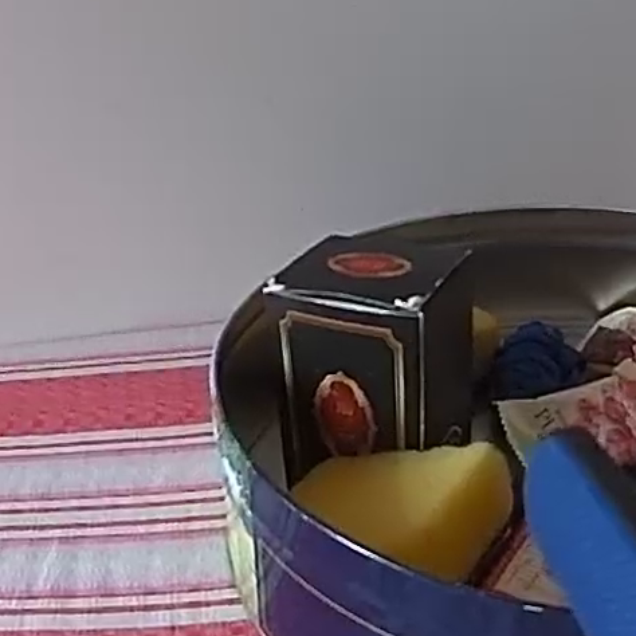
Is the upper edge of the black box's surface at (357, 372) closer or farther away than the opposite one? closer
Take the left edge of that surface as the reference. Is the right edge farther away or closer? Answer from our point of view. closer
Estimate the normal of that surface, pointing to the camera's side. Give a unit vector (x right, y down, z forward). x=-0.43, y=0.32, z=-0.84
